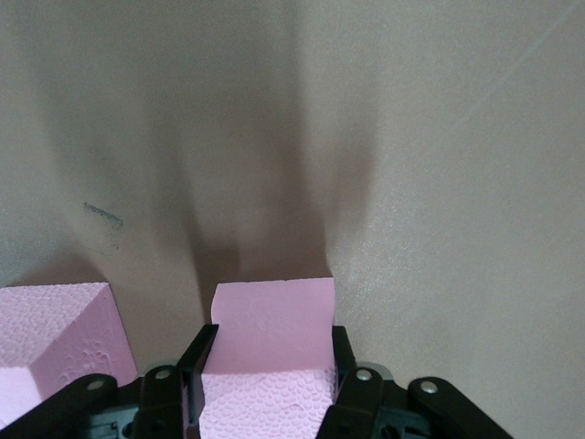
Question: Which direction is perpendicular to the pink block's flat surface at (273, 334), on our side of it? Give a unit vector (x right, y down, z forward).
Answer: x=-0.10, y=-0.90, z=-0.43

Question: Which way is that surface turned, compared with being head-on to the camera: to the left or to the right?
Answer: left

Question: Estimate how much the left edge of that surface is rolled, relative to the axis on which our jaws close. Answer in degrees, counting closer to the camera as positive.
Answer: -5

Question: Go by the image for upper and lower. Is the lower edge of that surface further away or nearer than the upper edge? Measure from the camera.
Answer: nearer

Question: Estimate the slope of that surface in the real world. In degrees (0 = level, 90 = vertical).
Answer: 86°

